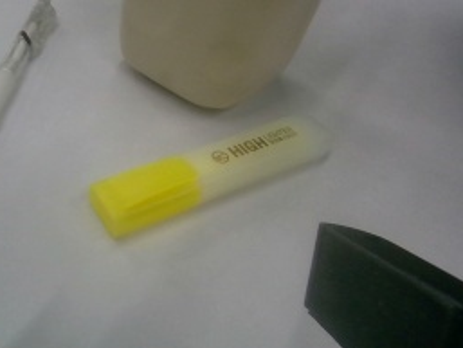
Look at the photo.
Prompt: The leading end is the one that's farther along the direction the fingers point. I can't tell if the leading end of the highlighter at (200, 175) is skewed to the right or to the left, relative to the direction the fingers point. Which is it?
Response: right

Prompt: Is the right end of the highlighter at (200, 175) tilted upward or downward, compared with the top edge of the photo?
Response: up

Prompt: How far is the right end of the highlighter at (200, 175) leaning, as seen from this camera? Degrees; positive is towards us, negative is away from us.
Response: -37

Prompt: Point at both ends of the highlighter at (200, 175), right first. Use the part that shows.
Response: (323, 129) and (95, 214)

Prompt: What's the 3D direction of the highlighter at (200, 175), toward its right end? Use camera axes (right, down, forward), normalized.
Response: (0.74, -0.28, 0.61)

